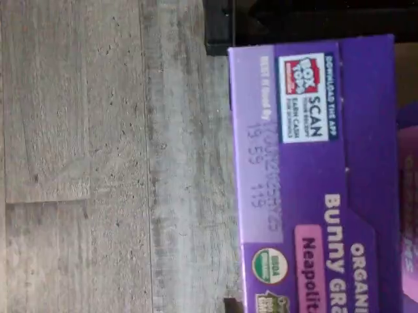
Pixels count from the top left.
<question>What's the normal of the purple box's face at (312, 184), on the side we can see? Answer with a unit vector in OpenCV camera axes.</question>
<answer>[-0.09, -0.03, -1.00]</answer>
